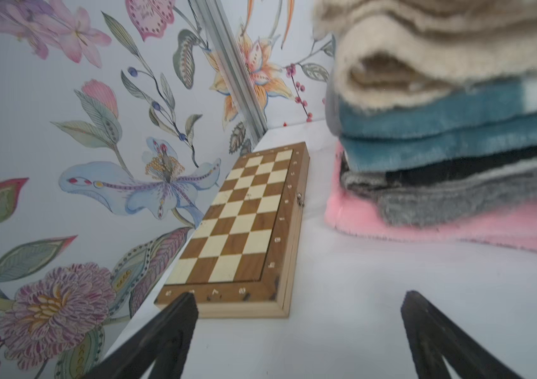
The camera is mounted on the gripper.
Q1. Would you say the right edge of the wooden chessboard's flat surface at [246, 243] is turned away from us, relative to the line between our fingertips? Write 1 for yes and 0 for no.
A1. 0

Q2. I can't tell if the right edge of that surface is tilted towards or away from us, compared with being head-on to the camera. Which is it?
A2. Towards.

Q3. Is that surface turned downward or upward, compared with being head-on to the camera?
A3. Up.

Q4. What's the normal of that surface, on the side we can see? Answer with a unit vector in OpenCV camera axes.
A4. [-0.36, -0.76, -0.54]

